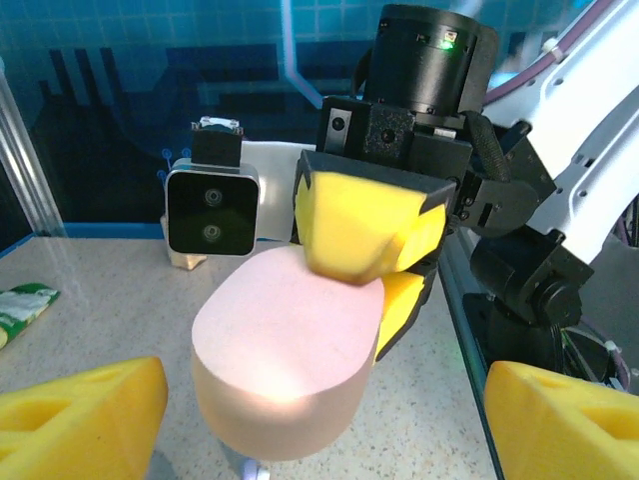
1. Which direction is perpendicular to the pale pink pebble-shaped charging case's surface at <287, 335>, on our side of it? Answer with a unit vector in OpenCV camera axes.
(0.11, -0.82, -0.57)
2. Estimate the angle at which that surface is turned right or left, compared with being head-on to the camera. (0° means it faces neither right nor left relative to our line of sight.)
Right by 4°.
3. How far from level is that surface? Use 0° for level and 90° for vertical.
11°.
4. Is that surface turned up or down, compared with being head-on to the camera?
Up.
